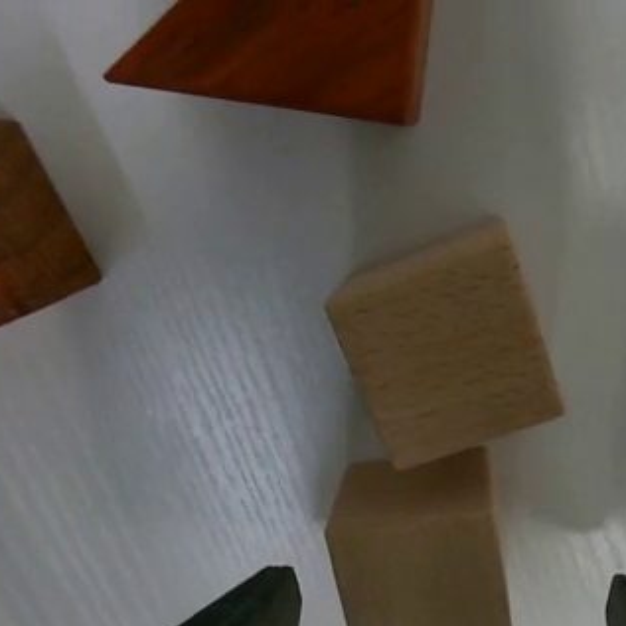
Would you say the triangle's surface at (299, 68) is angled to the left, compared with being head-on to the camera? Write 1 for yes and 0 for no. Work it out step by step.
Normal (right, down, forward): (-0.16, 0.28, -0.95)
Result: 1

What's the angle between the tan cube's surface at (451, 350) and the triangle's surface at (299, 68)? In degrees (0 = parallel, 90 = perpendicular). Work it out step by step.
Normal (right, down, forward): (-0.17, 0.22, -0.96)
Other normal: (-0.16, 0.28, -0.95)
Result: 4°

